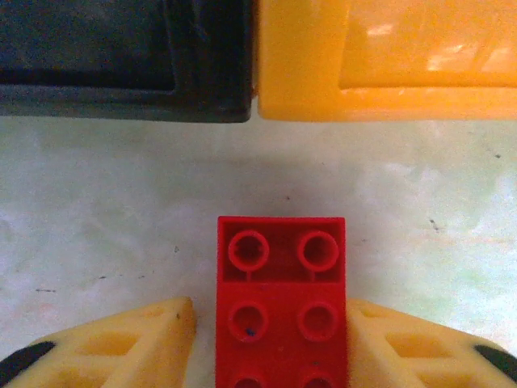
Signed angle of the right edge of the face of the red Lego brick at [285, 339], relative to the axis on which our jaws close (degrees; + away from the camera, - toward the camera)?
6

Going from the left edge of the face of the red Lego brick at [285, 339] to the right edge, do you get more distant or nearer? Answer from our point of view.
More distant

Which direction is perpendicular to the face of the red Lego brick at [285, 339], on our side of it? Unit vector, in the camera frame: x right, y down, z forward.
x=0.08, y=-0.05, z=-1.00

